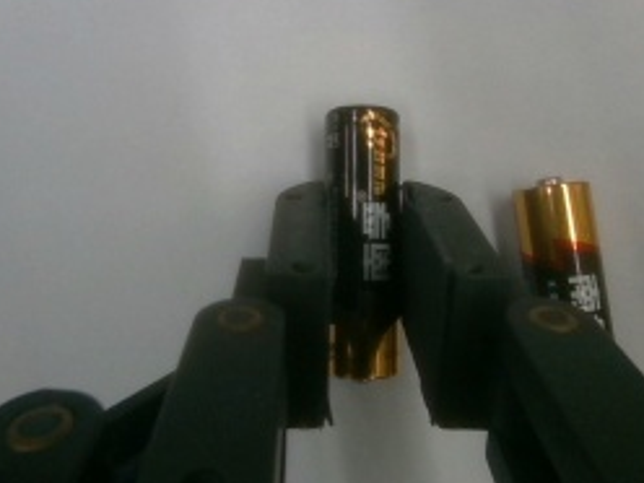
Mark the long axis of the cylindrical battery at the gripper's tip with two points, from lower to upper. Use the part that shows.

368,380 and 362,107

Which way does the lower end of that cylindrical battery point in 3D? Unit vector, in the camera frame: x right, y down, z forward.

(0.02, 1.00, 0.02)

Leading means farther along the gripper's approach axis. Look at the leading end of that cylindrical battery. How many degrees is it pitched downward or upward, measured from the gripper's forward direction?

upward by 68 degrees

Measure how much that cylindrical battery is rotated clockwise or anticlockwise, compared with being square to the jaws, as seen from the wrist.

anticlockwise by 1 degree

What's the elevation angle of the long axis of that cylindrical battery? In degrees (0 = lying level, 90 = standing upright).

1 degree

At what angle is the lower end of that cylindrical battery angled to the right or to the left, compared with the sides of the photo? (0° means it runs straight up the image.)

to the right by 1 degree

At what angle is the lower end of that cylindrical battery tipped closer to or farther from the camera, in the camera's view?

farther from the camera by 1 degree

